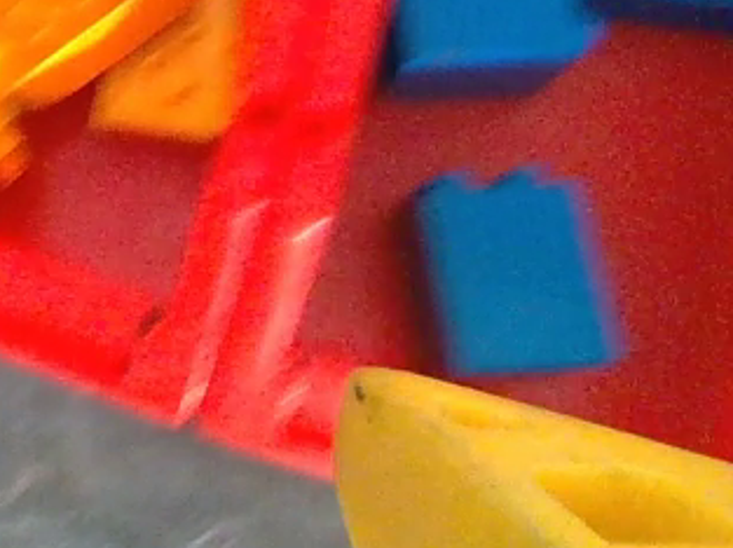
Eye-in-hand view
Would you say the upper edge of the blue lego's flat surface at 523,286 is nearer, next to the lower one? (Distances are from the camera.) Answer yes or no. No.
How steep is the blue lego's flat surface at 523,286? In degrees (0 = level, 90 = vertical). 1 degree.
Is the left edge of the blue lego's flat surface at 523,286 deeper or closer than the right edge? Closer.
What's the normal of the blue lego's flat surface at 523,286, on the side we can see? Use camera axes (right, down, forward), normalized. x=0.20, y=-0.18, z=-0.96
